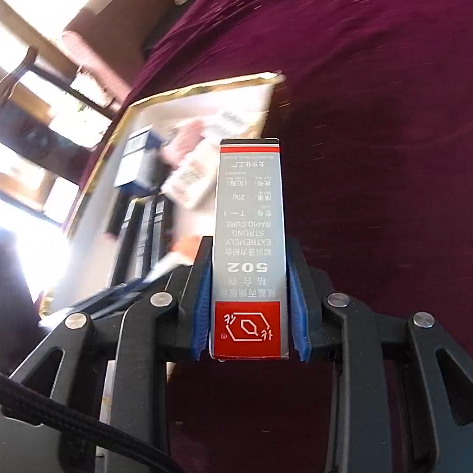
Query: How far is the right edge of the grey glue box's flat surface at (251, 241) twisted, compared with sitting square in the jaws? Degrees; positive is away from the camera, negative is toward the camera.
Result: -4
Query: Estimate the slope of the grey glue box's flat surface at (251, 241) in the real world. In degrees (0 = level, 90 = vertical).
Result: 25°
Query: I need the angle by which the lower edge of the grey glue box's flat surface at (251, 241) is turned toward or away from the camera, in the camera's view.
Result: 18° toward the camera
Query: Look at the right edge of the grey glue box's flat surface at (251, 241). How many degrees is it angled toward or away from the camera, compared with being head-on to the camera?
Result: 3° toward the camera
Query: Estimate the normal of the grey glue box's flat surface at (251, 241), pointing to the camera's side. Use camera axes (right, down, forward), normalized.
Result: (-0.10, -0.33, -0.94)
